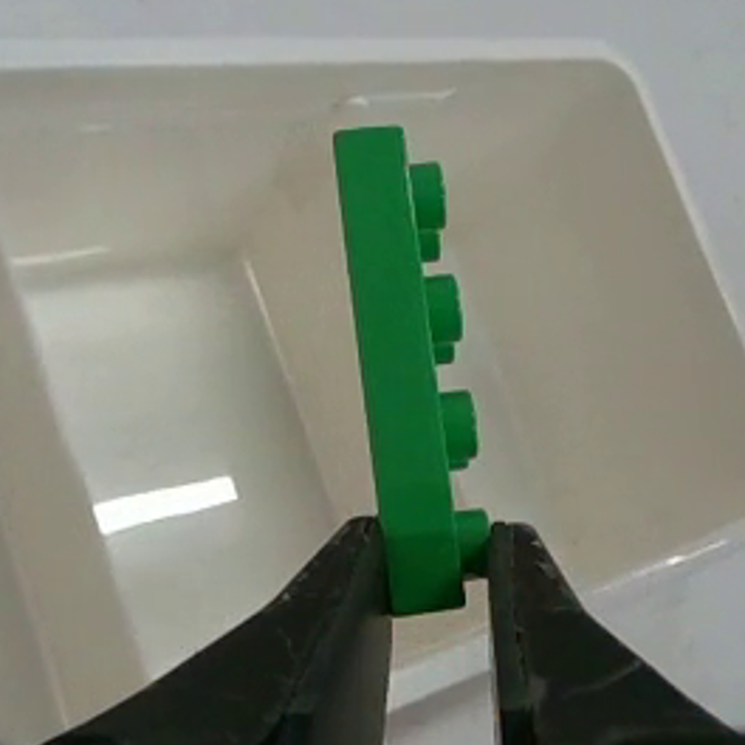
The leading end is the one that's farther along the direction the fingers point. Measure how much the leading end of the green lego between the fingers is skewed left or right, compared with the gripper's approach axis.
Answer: Left by 8°
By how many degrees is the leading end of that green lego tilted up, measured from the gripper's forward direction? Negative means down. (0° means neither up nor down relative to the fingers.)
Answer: 32
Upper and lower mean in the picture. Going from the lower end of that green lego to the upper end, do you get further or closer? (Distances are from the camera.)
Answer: Further
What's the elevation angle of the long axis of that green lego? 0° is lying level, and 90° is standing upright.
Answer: 8°
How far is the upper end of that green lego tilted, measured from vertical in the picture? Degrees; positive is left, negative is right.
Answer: 6
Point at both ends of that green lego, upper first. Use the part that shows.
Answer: 380,126 and 434,611
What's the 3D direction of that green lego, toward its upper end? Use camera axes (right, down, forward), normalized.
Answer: [-0.10, -0.98, 0.19]
